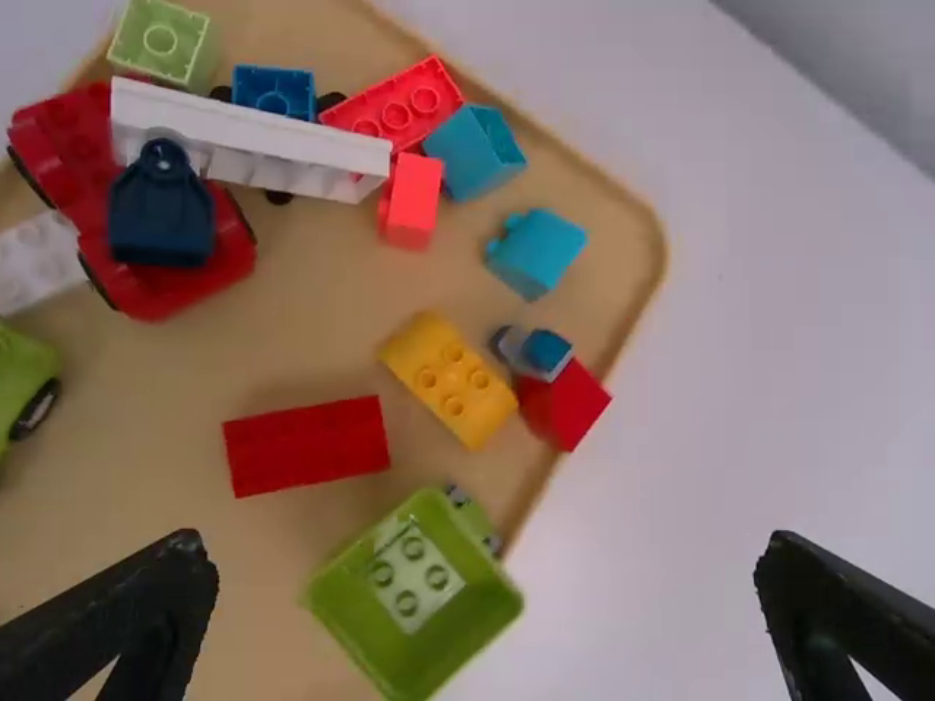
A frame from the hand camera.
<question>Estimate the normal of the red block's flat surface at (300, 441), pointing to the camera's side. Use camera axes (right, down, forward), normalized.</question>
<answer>x=0.18, y=-0.06, z=-0.98</answer>
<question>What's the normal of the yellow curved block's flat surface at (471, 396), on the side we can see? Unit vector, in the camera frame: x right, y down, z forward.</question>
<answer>x=0.01, y=-0.07, z=-1.00</answer>
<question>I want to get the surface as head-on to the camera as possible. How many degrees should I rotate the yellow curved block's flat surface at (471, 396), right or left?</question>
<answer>turn it left by 1 degree</answer>
